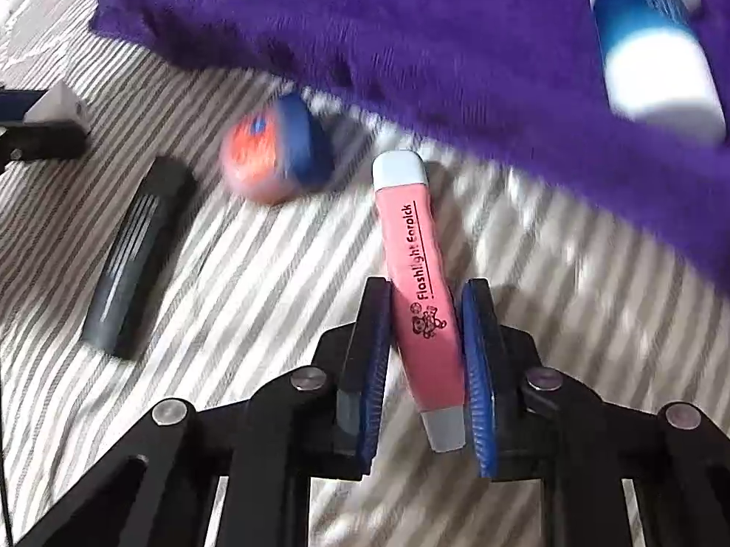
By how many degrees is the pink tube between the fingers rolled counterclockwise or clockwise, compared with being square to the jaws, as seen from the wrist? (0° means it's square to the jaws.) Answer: 14 deg CCW
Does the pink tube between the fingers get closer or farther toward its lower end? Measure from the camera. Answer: Closer
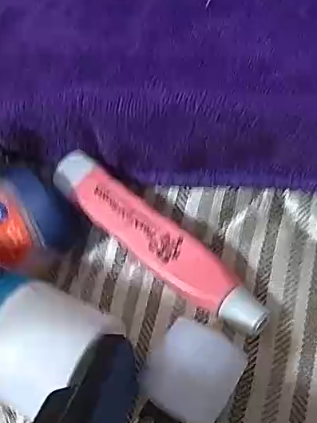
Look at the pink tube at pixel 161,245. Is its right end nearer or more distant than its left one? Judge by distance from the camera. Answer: Nearer
